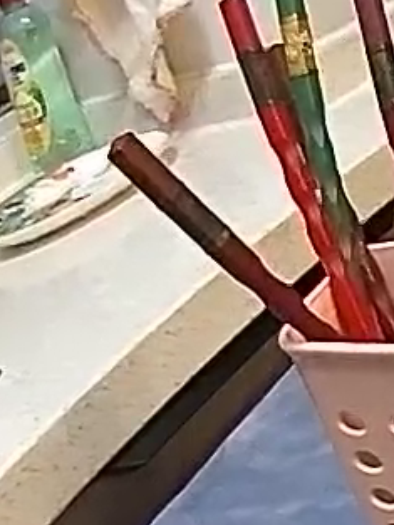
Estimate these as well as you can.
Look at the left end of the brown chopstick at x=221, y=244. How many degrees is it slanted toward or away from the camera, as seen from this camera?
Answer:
23 degrees toward
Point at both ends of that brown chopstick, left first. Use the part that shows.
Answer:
x=113, y=139 and x=332, y=347
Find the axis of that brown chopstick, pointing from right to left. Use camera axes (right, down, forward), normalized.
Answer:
[-0.70, -0.61, -0.37]
